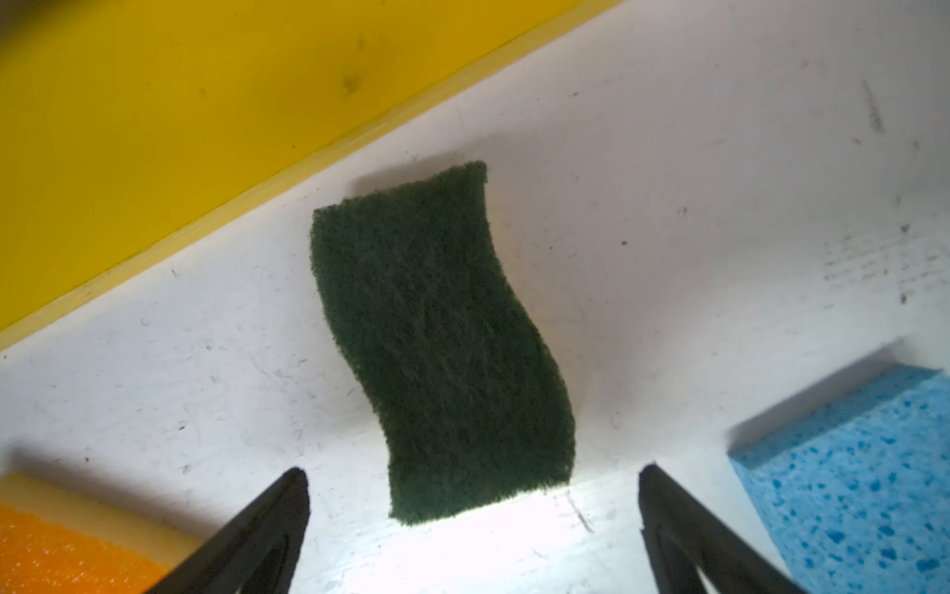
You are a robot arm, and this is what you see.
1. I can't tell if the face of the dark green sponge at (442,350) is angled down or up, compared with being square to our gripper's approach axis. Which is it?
up
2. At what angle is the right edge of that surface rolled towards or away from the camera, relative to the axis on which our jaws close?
towards the camera by 3 deg
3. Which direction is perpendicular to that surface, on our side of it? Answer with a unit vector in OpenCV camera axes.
x=-0.03, y=-0.05, z=-1.00
